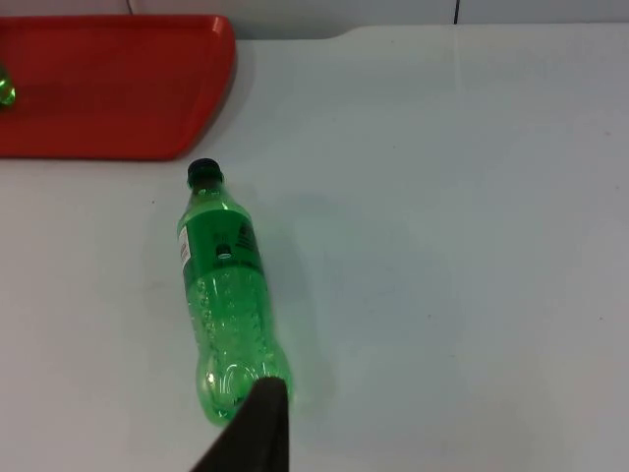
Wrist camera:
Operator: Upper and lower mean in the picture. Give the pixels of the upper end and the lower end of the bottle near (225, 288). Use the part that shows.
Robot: (203, 159) and (247, 419)
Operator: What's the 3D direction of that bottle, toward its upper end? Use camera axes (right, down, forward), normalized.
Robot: x=-0.23, y=-0.67, z=0.70
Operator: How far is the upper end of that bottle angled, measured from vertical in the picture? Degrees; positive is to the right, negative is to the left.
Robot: -10
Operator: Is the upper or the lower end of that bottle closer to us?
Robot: Lower
